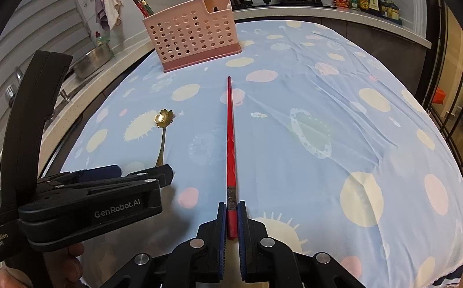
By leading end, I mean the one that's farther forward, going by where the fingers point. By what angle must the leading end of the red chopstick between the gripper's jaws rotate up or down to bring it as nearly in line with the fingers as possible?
Turn it 36 degrees down.
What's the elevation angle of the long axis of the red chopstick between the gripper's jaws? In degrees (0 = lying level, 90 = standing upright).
2 degrees.
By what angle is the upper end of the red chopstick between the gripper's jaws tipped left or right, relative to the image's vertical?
1 degree left.
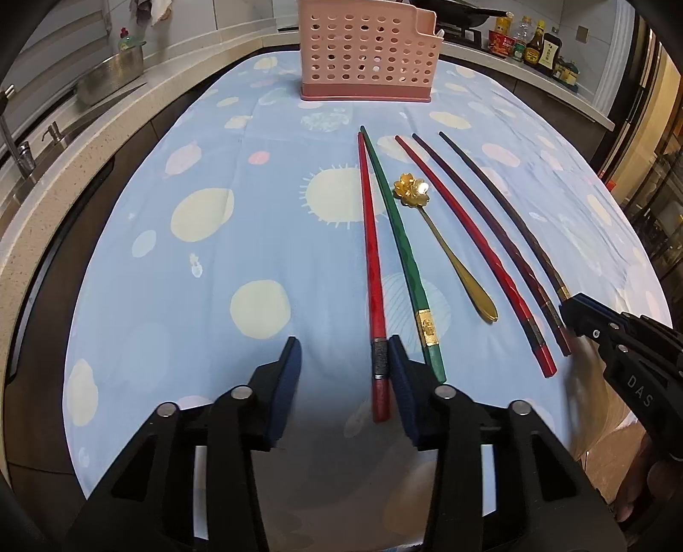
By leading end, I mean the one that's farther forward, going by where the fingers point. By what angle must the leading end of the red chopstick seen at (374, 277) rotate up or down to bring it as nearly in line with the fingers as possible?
Turn it 43 degrees down.
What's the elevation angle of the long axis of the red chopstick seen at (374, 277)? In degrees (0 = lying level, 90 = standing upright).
1 degree.
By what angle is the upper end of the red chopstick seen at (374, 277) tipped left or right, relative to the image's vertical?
4 degrees left.
